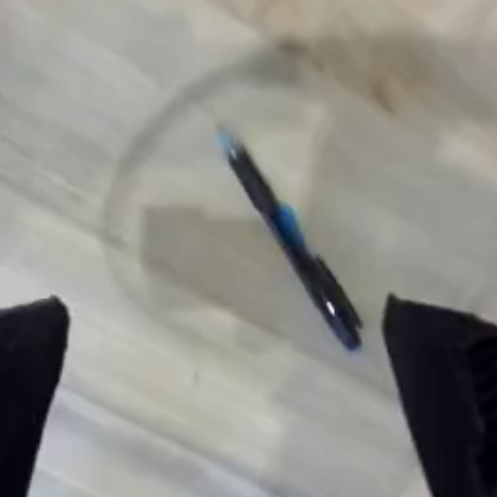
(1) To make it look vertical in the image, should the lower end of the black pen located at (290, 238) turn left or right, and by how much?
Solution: turn it left by 33°
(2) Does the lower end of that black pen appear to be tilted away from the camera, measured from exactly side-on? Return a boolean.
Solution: true
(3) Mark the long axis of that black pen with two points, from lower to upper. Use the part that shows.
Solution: (360, 346) and (220, 130)
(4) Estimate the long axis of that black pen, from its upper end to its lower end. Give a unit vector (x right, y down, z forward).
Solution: (0.54, 0.82, 0.18)
